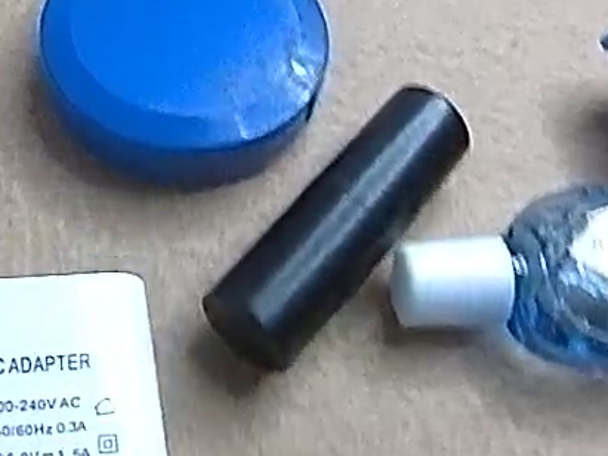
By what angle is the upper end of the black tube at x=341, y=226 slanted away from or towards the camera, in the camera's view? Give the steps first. Ends: upper x=444, y=98; lower x=234, y=351
Axis, lower to upper (right, down, forward): [0.60, -0.68, 0.42]
Result: 27 deg away
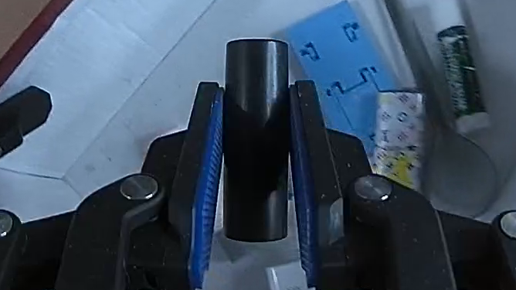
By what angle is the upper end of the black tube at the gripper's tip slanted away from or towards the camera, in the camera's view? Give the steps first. Ends: upper x=260, y=38; lower x=254, y=243
Axis, lower to upper (right, down, forward): [0.03, -0.99, -0.13]
Result: 7 deg towards
